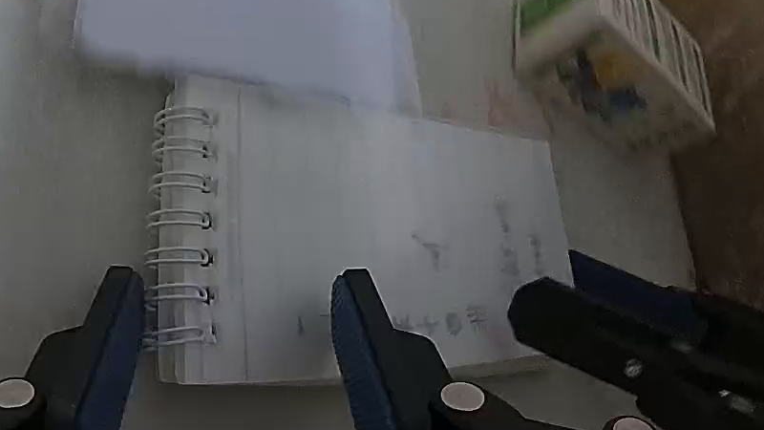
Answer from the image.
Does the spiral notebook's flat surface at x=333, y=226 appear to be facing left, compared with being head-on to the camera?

no

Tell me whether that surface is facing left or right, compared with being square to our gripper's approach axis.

right

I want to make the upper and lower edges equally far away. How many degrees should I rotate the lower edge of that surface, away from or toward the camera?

turn it 15° away from the camera

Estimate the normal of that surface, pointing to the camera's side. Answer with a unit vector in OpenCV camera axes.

x=0.56, y=-0.25, z=-0.79

